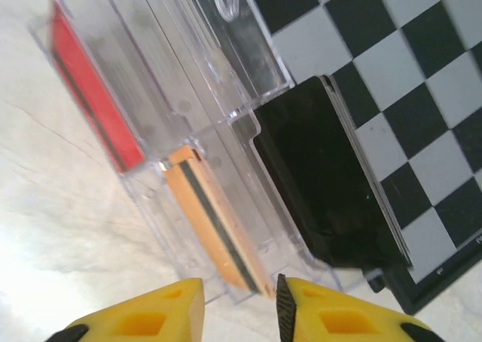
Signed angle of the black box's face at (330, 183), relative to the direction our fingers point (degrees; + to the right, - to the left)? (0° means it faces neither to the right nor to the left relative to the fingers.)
-33
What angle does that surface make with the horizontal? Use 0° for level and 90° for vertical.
48°.
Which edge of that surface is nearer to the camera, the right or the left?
The right edge.
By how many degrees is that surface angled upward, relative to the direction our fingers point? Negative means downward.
-1
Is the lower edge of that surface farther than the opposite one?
Yes.
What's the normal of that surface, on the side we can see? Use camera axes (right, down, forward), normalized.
x=-0.54, y=0.36, z=-0.76
